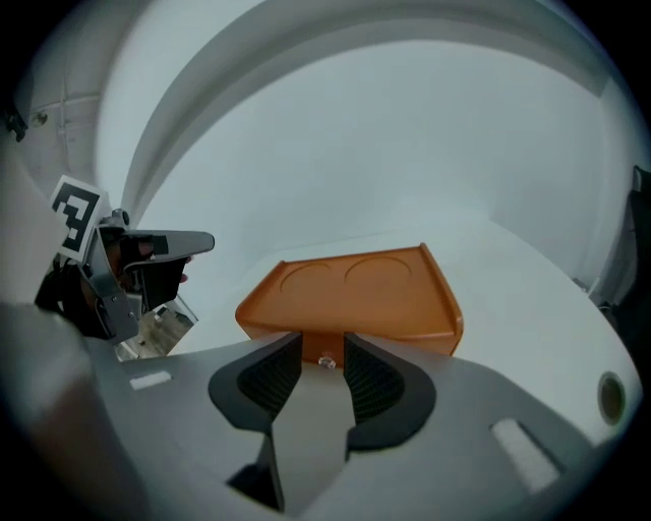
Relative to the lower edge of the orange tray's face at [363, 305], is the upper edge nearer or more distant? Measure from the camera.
more distant
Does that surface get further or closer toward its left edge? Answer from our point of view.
further
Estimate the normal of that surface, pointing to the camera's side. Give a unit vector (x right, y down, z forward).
(-0.28, -0.84, -0.46)
